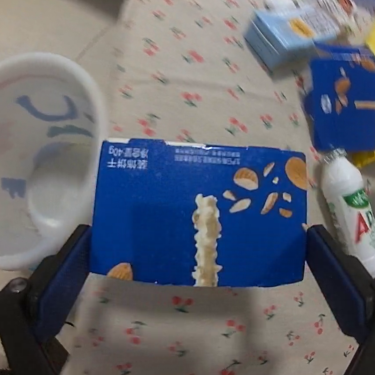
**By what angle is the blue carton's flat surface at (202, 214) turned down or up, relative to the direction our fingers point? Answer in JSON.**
{"direction": "up", "degrees": 28}

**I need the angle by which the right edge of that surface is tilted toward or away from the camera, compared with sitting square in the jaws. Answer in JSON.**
{"direction": "away", "degrees": 3}

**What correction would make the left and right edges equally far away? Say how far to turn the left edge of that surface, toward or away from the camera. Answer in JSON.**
{"turn": "away", "degrees": 4}

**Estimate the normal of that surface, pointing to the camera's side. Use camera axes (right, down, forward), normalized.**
[0.02, -0.11, -0.99]

